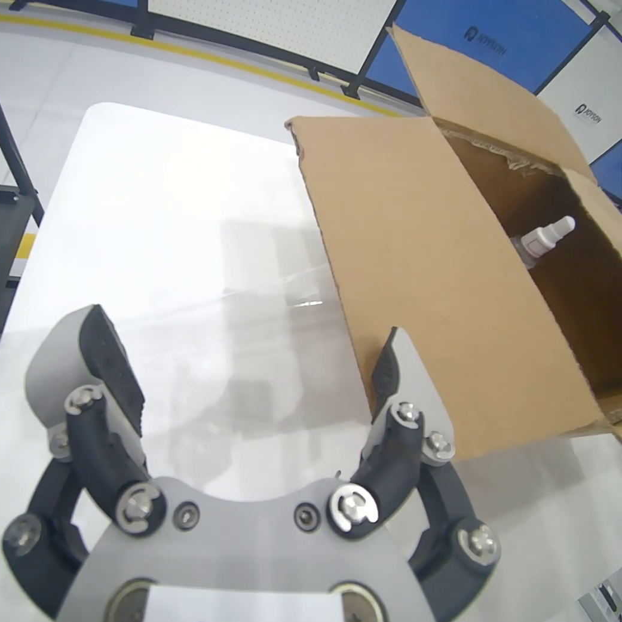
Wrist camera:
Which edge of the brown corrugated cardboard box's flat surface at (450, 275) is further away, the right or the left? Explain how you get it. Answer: Normal (right, down, forward): x=0.28, y=-0.40, z=-0.87
Result: Right.
